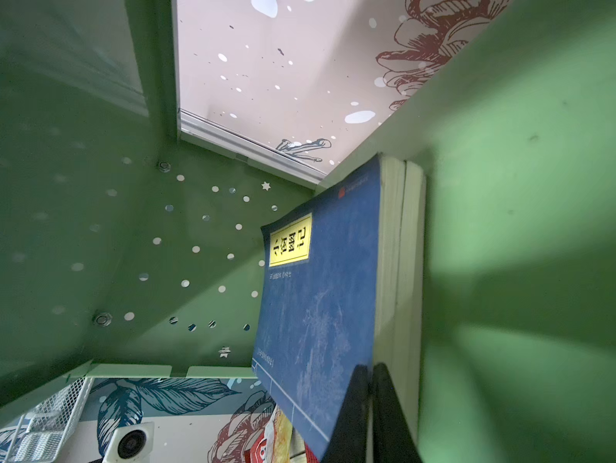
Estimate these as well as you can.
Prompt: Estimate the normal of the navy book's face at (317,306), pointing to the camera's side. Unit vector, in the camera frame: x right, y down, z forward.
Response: [-0.92, -0.19, -0.33]

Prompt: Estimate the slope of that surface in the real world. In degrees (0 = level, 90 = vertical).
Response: 1 deg

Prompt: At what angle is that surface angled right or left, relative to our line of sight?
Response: Left by 66 deg

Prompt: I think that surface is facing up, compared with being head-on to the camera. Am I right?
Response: Yes

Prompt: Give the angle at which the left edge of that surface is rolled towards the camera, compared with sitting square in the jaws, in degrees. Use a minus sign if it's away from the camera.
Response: -56

